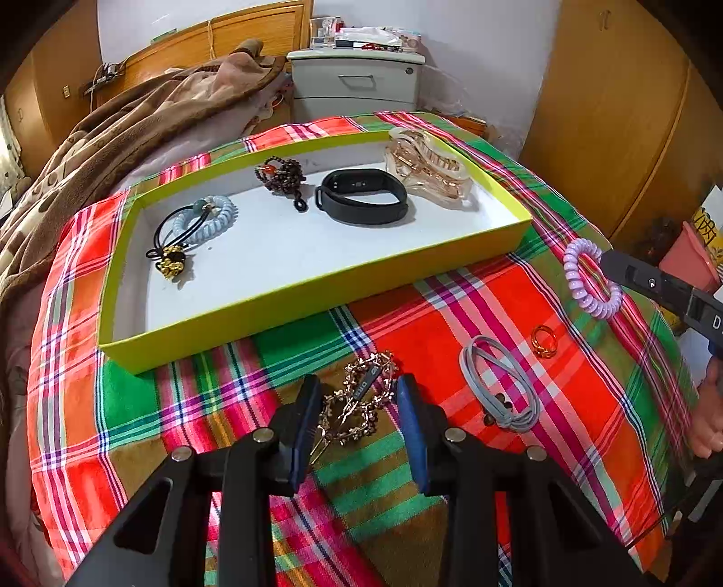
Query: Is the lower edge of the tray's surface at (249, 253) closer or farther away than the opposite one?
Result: Closer.
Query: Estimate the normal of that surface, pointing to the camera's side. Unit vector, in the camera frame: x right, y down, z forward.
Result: x=0.07, y=-0.55, z=-0.83
